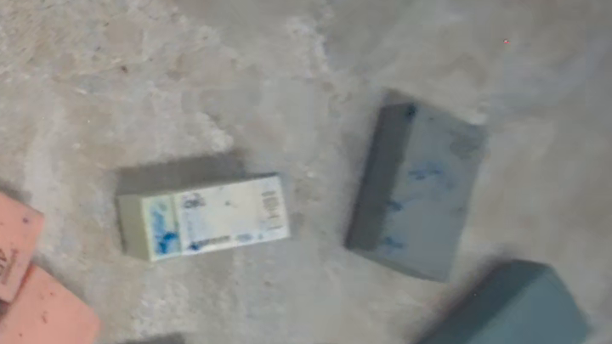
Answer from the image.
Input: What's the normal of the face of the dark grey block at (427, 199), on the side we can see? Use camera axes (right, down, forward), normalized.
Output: x=0.73, y=0.01, z=-0.69
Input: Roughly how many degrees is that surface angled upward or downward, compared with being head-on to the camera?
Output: 3 degrees downward
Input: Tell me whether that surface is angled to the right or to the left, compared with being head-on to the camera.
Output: To the right
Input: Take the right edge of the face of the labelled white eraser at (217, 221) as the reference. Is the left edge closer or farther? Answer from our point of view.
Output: Closer
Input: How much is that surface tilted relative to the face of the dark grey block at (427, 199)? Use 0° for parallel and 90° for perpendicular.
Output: 0 degrees
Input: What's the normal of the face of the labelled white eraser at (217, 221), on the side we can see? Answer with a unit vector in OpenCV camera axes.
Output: x=0.72, y=0.00, z=-0.69
